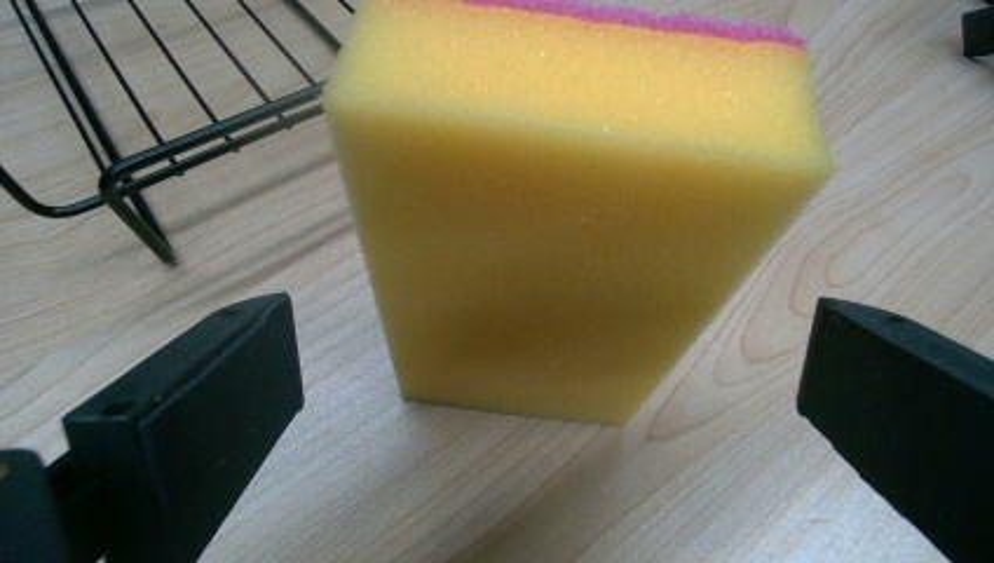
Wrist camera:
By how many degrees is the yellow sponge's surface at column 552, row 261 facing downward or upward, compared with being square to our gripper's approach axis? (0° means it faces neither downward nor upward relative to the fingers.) down by 39°
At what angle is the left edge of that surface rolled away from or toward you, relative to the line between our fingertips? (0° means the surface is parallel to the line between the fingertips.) away by 5°
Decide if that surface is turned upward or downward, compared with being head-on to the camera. down
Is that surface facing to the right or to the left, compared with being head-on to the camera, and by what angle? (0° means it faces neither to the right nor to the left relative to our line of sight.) left by 2°
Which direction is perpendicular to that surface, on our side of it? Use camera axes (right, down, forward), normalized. [-0.09, 0.83, -0.55]
